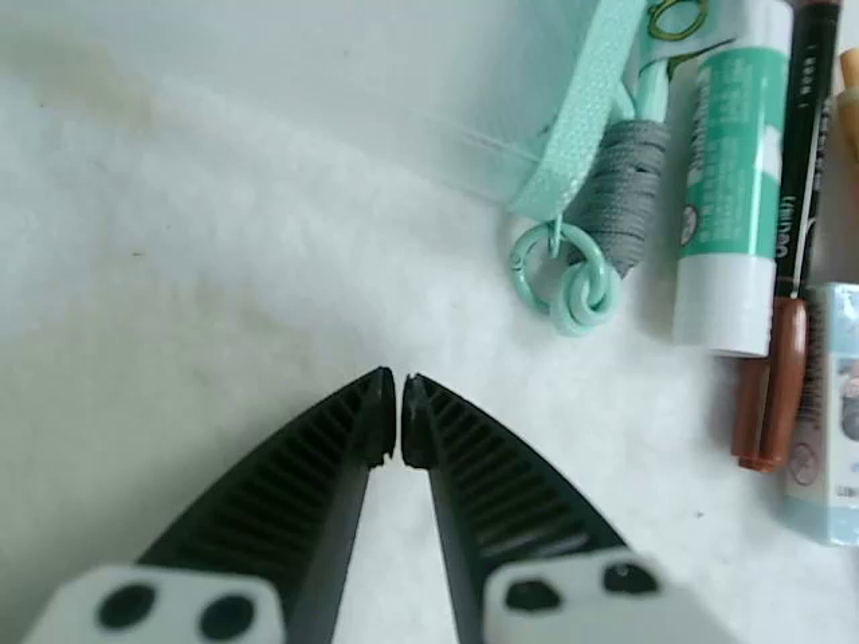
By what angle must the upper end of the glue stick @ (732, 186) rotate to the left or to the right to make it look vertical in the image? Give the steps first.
Ends: upper (750, 0); lower (714, 352)
Result: Turn it 6 degrees to the left.
